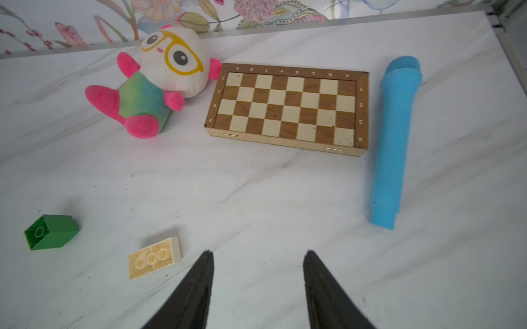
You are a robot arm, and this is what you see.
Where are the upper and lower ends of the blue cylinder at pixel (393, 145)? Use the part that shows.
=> (406, 55) and (381, 226)
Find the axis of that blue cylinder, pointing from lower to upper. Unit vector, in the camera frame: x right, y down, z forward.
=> x=0.29, y=-0.94, z=0.17
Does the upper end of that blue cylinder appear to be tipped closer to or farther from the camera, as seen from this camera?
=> Farther.
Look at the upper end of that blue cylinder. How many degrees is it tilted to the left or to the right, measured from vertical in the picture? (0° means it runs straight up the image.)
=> Right by 9 deg.
